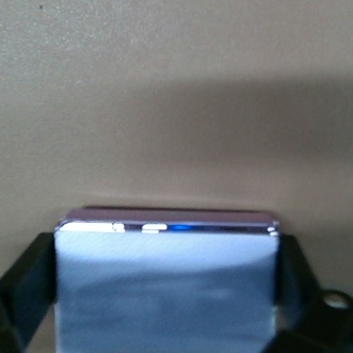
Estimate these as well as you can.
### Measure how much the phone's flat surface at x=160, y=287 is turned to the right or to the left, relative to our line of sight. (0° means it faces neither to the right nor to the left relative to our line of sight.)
left by 6 degrees

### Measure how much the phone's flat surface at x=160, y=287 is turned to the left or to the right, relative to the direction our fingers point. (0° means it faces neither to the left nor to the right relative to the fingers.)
left by 1 degree

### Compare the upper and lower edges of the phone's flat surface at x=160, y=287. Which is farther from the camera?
lower

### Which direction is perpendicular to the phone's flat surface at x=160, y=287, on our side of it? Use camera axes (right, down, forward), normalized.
[-0.07, 0.22, -0.97]

